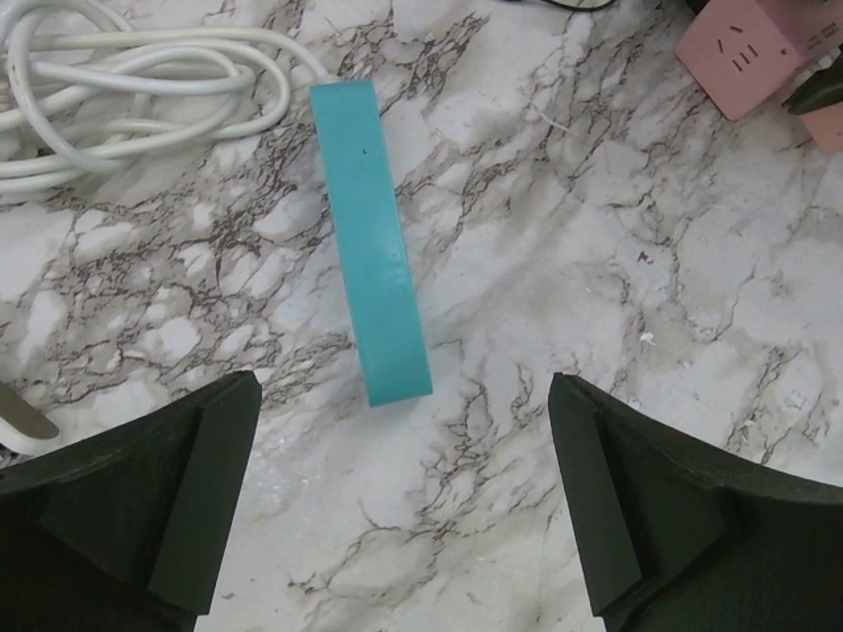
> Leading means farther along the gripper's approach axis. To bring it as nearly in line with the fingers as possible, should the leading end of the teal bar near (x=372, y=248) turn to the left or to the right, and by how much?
Turn it 13 degrees to the right.
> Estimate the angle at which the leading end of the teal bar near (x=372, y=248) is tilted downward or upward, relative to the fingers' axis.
36 degrees upward.
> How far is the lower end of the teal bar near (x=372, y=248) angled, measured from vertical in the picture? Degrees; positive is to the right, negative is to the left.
10
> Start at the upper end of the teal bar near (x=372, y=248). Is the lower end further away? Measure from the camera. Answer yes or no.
No.
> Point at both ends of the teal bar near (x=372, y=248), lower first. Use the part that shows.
(x=399, y=400) and (x=342, y=81)
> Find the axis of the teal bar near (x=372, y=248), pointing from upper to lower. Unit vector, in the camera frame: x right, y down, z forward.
x=0.18, y=0.98, z=-0.08
